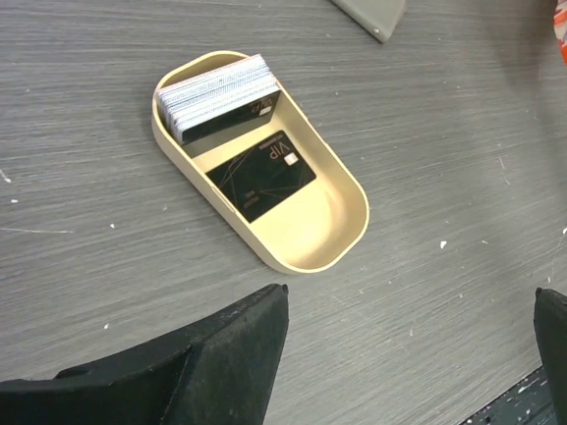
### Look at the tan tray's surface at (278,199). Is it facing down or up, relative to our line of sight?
Up.

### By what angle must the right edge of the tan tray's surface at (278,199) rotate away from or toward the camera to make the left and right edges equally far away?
Turn it toward the camera by 17 degrees.

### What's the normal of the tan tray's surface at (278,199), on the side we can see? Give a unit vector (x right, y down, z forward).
[0.29, -0.18, -0.94]

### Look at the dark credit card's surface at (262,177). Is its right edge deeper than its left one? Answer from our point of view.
Yes.

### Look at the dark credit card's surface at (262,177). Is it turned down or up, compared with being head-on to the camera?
Up.

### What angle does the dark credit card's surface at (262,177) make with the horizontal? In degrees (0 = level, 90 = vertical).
1 degree.

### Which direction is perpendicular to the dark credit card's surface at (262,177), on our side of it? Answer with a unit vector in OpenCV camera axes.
[0.29, -0.18, -0.94]

